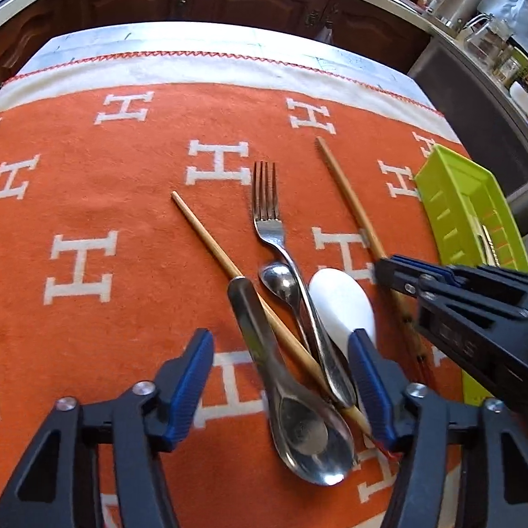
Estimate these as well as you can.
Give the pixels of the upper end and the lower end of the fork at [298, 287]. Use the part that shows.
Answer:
[245, 166] and [348, 407]
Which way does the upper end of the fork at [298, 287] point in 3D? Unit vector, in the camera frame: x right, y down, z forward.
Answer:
[-0.34, -0.87, 0.36]
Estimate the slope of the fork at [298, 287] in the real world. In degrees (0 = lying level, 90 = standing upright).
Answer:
5°.
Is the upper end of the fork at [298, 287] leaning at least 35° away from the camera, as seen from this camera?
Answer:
No.
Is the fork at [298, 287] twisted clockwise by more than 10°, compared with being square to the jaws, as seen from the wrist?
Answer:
No.
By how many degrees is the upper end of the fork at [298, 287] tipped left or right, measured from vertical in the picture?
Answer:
Left by 23°.
